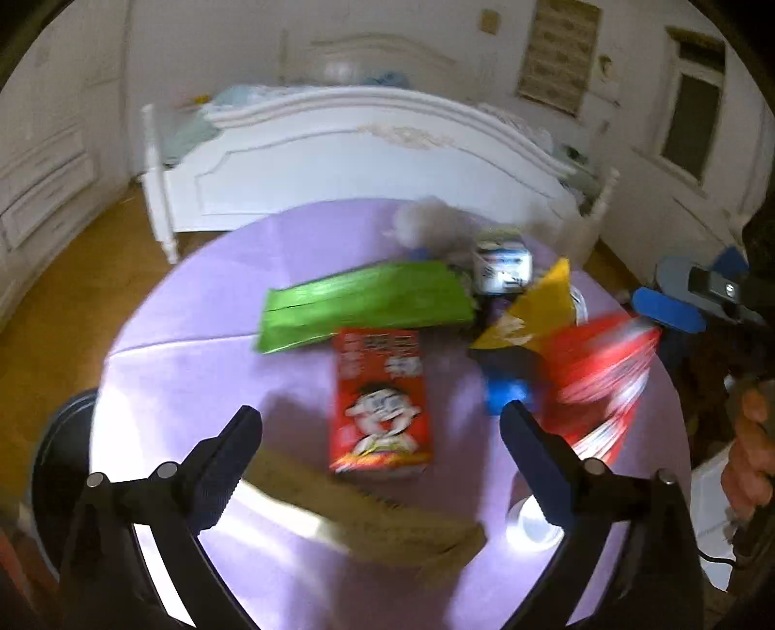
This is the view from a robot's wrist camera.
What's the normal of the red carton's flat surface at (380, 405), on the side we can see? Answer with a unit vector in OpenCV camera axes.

x=0.17, y=-0.71, z=-0.68

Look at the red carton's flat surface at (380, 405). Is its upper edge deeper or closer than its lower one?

Deeper

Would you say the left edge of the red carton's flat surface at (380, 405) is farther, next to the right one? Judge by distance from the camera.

No

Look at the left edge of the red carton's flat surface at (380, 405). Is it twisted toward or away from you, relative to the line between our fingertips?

Toward me

